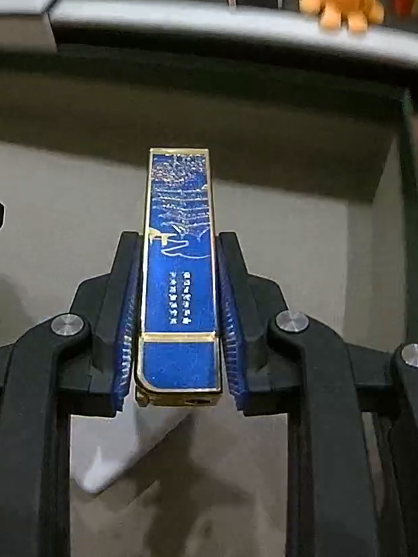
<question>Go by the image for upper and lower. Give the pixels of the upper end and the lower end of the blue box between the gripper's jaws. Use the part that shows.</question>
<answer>x=181, y=148 and x=177, y=405</answer>
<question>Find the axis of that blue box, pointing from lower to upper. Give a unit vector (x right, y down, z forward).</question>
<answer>[-0.03, -0.87, 0.50]</answer>
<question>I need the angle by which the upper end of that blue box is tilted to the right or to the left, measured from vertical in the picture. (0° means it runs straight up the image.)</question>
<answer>Right by 1 degree.</answer>
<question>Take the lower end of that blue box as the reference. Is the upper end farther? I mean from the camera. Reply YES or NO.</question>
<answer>YES</answer>
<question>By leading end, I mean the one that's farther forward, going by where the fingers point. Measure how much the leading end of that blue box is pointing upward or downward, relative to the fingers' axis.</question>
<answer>Up by 26 degrees.</answer>
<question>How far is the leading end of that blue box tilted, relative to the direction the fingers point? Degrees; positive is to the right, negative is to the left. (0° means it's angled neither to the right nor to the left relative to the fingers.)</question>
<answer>1</answer>
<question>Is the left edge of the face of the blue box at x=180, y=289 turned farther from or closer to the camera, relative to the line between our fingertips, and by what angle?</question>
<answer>Farther by 1 degree.</answer>
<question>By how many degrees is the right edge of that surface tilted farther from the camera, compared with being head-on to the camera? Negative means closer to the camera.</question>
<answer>0</answer>
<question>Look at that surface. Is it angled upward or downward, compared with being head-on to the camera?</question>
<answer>Up.</answer>
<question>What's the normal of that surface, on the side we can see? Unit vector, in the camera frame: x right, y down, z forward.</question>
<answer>[0.05, -0.50, -0.86]</answer>
